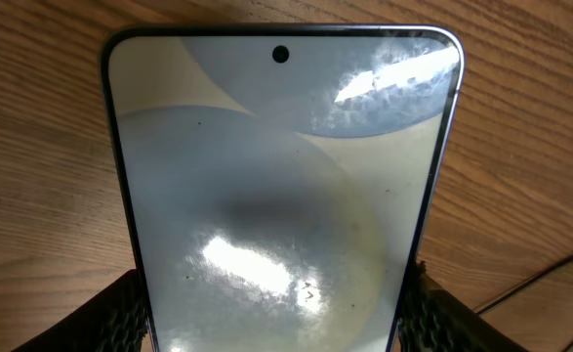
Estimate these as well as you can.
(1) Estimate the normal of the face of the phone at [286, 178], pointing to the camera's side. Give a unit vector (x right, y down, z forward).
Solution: [0.07, 0.39, -0.92]
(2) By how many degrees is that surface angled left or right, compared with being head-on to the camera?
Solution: 4 deg right.
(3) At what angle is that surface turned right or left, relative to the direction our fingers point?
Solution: 0 deg.
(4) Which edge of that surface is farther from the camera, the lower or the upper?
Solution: Lower.
